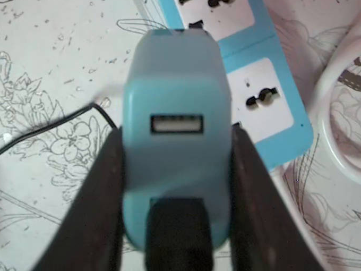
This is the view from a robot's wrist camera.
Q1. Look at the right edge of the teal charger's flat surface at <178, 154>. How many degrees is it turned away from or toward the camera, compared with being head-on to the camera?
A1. away by 2 degrees

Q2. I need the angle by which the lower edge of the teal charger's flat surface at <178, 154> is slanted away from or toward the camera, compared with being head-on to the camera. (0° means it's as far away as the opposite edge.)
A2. away by 25 degrees

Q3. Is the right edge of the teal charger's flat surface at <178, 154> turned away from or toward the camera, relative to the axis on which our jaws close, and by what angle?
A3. away by 1 degree

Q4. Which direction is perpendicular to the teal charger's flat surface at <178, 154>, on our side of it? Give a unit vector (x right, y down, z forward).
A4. (0.03, 0.38, -0.92)

